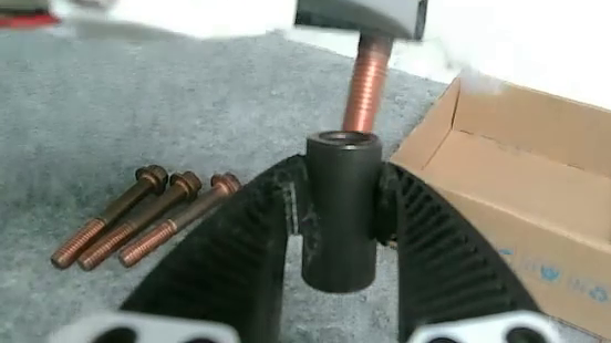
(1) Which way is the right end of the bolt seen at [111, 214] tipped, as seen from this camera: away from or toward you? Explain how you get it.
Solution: Ends: right [163, 168]; left [53, 264]
Axis, left to right (right, down, forward): [0.42, -0.57, 0.70]
Result: away
